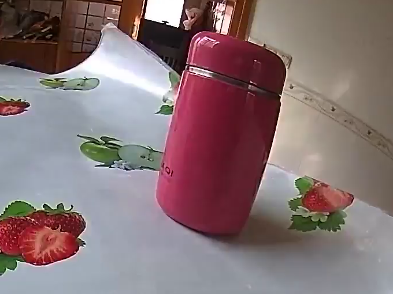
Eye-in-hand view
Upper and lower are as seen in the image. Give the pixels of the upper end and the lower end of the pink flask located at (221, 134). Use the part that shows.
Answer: (238, 39) and (197, 230)
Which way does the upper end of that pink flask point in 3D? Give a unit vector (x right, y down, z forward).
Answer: [0.24, -0.96, -0.17]
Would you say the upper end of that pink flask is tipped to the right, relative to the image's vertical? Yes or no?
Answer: Yes
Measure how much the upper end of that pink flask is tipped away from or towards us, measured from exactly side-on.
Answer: 7 degrees towards us
